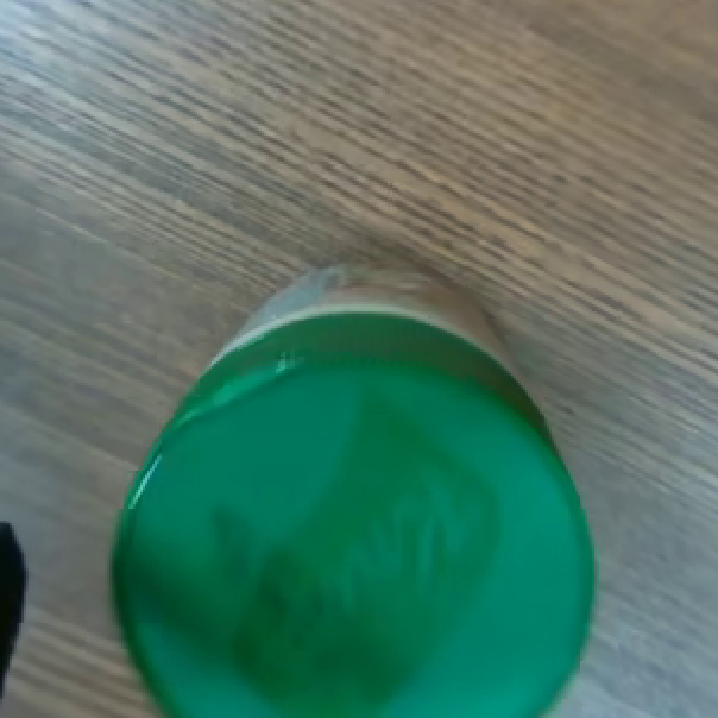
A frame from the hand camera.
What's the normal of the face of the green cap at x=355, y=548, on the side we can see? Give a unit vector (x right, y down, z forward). [-0.04, 0.24, -0.97]
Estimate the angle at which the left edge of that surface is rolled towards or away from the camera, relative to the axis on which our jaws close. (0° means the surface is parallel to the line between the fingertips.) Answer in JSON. {"direction": "none", "degrees": 0}
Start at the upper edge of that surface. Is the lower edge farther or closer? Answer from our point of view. farther
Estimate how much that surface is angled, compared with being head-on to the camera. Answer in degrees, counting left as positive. 3
